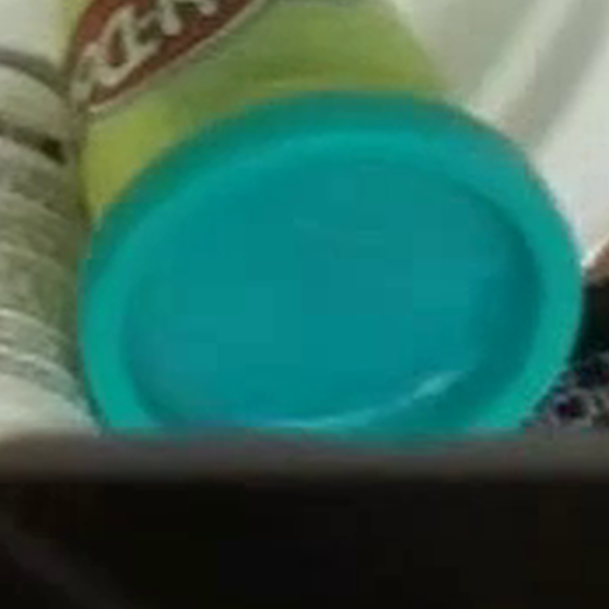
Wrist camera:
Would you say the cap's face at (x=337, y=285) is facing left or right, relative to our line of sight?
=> right
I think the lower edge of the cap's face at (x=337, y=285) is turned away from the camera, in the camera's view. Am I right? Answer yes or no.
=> yes
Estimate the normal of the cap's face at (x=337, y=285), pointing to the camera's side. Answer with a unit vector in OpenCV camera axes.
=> x=0.23, y=0.72, z=-0.65
